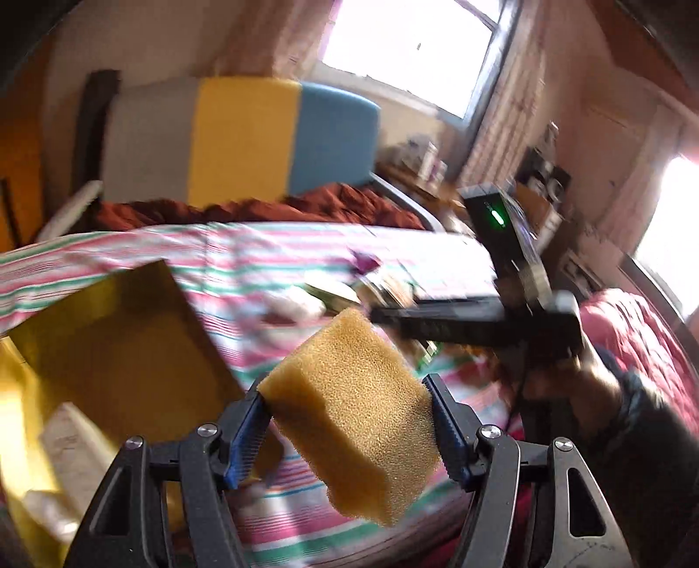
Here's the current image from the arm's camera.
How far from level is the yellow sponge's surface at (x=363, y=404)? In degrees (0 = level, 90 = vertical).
16°.
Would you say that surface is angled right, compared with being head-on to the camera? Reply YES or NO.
YES
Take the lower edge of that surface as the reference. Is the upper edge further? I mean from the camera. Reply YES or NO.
YES
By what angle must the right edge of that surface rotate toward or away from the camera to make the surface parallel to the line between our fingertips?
Turn it 22° toward the camera.
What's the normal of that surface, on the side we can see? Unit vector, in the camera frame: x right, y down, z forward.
x=0.39, y=-0.57, z=-0.72
